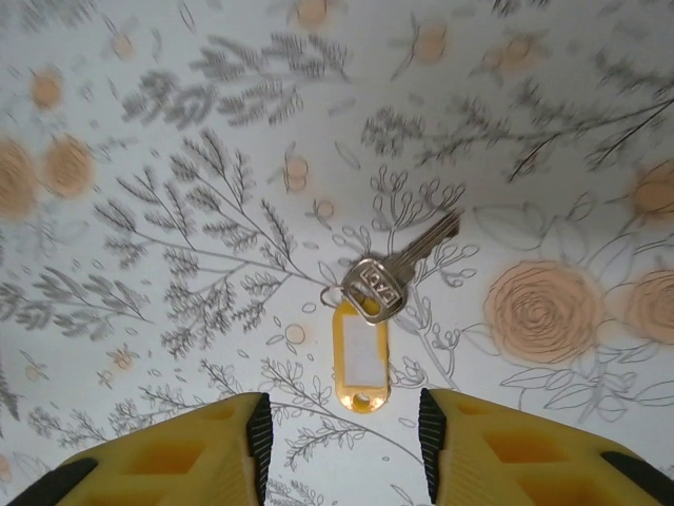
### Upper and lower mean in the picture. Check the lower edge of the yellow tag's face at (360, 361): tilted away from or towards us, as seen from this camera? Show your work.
Normal (right, down, forward): [-0.28, 0.11, -0.95]
Result: Away.

